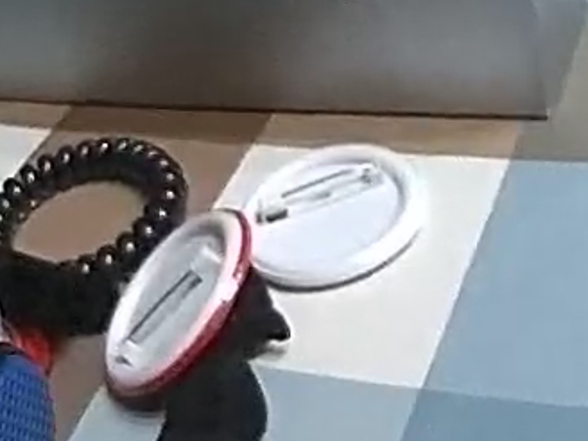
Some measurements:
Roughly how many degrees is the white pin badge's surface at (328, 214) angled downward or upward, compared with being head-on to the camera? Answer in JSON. {"direction": "up", "degrees": 47}
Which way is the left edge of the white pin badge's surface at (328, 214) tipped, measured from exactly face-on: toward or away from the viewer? Away.
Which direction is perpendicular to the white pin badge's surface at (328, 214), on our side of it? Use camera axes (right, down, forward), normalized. (-0.26, -0.70, -0.66)
